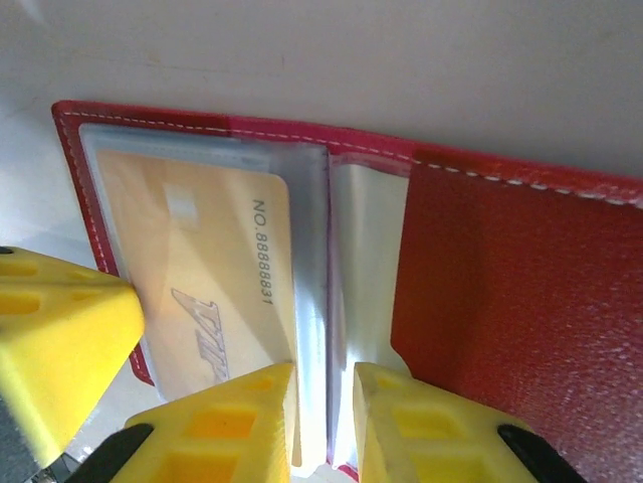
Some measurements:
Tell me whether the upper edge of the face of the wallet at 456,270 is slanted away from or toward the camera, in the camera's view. Toward.
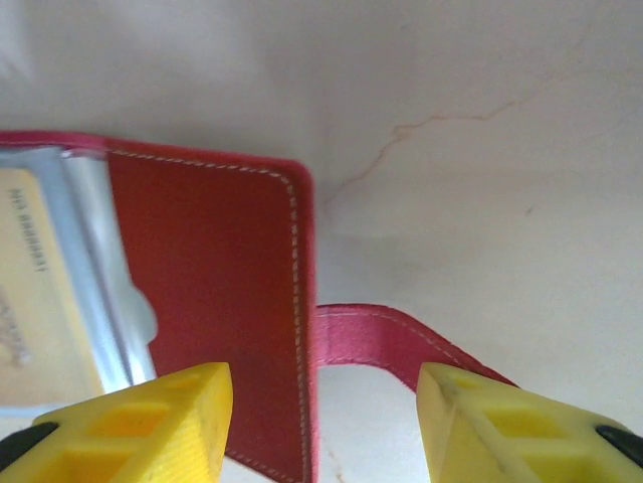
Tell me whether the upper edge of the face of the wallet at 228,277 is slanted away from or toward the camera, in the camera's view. Toward.
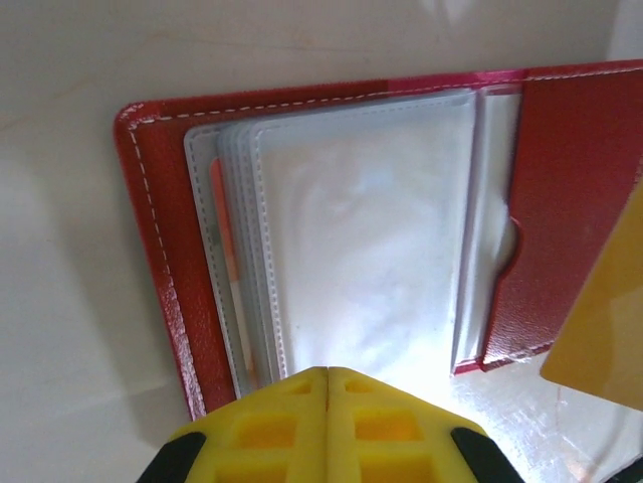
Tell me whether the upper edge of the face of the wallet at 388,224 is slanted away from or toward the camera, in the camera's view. Toward.
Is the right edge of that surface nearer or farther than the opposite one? Farther.
